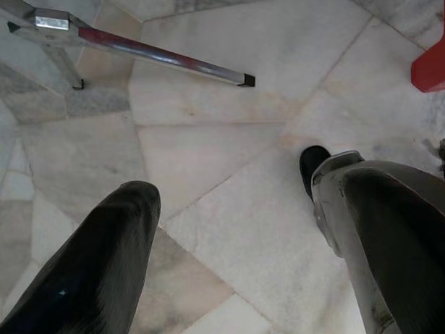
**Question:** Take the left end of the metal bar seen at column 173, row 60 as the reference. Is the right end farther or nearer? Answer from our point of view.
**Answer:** Farther

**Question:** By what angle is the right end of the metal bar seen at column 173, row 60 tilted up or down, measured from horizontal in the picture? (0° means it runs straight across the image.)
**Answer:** Down by 15°

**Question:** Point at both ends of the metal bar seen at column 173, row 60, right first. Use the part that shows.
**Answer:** column 255, row 83 and column 78, row 34

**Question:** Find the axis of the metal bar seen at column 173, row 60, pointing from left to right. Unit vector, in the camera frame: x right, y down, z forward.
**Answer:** (0.71, -0.03, 0.71)

